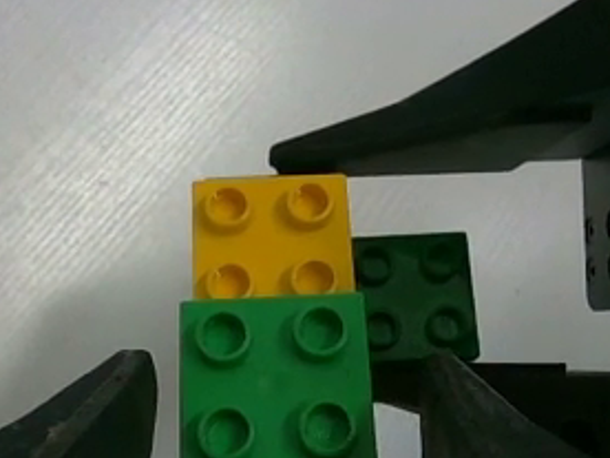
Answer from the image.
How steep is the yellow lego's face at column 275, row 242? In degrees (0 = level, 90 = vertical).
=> 24 deg
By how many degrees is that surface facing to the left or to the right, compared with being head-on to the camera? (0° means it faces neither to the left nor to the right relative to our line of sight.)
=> 0 deg
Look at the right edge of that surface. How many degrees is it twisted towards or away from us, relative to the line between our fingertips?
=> away from us by 3 deg
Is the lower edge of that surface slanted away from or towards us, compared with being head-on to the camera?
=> towards us
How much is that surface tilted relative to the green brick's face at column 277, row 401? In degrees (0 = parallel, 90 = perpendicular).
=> 2 deg
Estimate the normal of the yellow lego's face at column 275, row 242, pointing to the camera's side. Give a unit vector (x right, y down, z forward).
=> [0.03, -0.36, -0.93]
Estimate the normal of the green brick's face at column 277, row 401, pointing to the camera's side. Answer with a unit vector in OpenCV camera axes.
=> [0.05, -0.35, -0.93]
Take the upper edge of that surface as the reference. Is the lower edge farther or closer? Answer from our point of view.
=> closer
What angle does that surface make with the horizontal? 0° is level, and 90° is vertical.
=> 23 deg
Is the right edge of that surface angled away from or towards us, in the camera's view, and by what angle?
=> away from us by 1 deg
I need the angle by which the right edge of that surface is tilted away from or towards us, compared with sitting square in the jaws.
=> away from us by 4 deg
